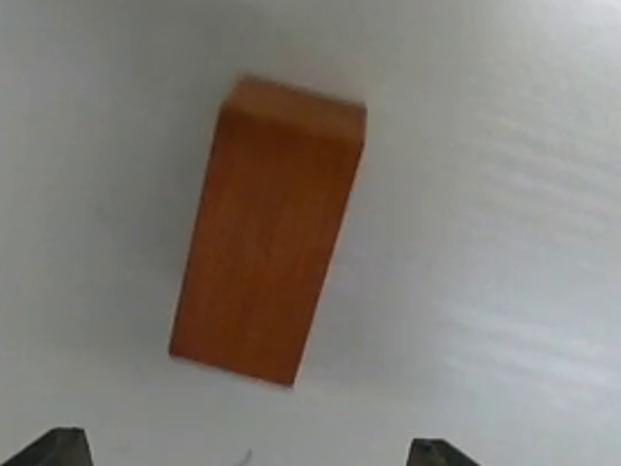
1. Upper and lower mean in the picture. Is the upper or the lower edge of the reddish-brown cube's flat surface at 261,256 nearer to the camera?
upper
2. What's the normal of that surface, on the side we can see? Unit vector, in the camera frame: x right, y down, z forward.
[-0.06, 0.38, -0.92]
